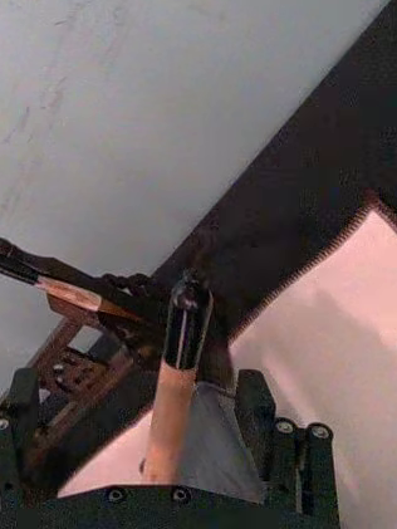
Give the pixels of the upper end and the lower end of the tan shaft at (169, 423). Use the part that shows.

(179, 365) and (158, 485)

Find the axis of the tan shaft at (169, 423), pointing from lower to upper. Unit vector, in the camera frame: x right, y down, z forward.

[0.16, -0.92, -0.37]

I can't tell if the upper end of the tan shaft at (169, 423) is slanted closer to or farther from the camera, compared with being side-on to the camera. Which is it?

Closer to the camera

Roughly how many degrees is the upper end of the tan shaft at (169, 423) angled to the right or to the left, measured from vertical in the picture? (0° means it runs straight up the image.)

To the right by 10°

